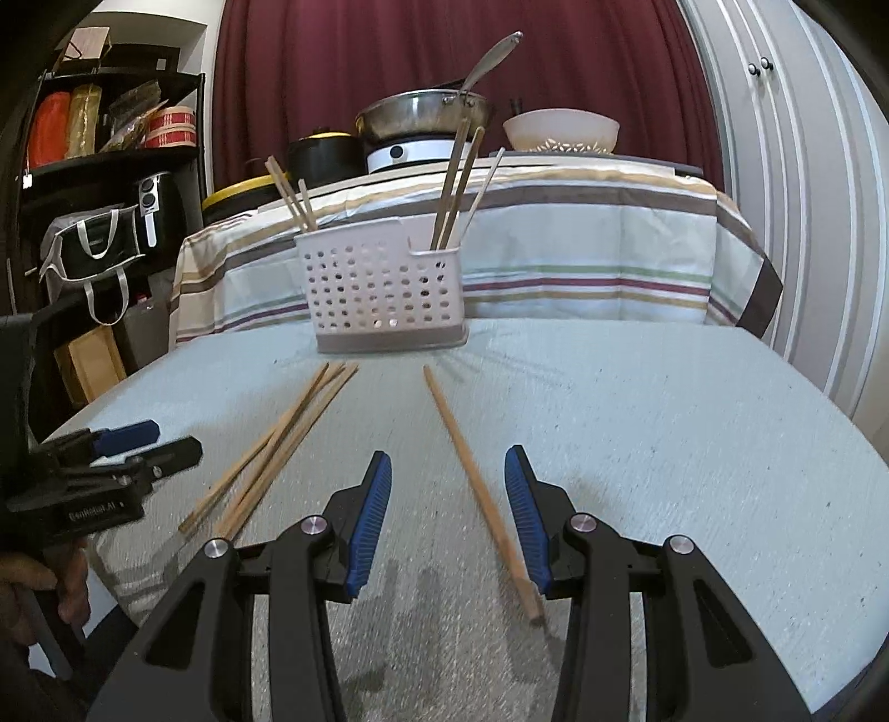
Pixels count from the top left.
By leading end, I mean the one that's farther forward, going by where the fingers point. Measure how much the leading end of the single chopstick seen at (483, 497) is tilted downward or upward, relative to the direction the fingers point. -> up by 10 degrees
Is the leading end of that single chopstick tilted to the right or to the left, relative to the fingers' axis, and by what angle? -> left by 13 degrees
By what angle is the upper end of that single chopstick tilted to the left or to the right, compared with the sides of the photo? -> left by 24 degrees
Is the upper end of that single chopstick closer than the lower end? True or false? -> false
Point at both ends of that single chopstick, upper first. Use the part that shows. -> (425, 365) and (542, 626)
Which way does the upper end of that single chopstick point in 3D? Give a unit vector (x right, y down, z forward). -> [-0.21, -0.37, 0.90]
